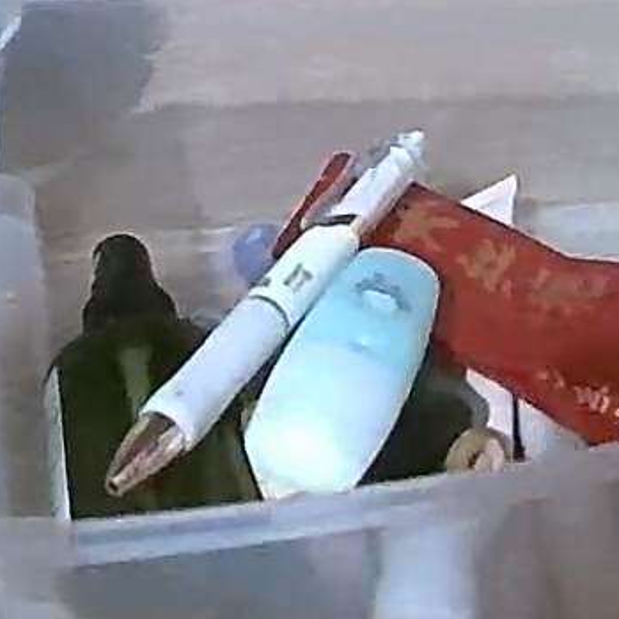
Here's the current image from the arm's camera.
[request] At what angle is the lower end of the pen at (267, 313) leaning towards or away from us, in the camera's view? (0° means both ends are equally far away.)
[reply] towards by 49°
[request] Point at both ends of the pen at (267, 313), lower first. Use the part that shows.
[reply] (111, 493) and (420, 131)
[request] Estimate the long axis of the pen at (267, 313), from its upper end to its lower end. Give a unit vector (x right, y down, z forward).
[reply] x=-0.42, y=0.52, z=-0.74
